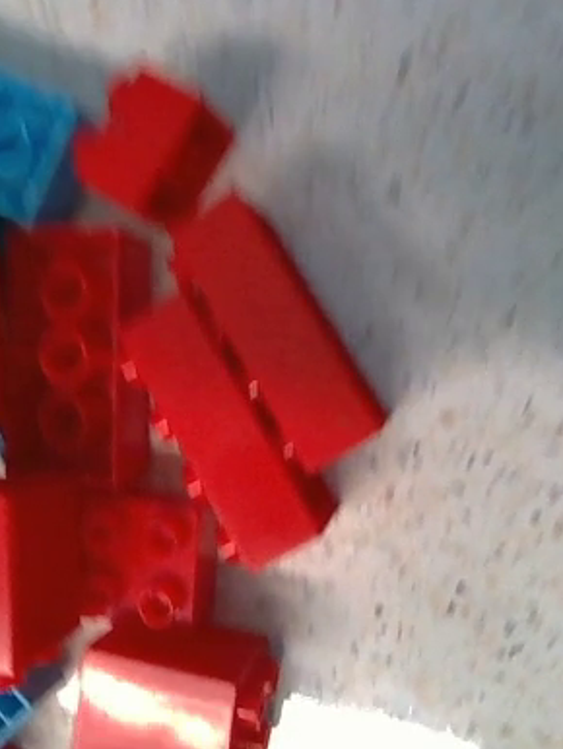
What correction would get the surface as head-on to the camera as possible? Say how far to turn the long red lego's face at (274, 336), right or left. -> Turn it 11° right.
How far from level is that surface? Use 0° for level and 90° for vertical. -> 1°.
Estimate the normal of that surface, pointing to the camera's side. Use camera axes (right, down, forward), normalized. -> (-0.19, 0.02, -0.98)
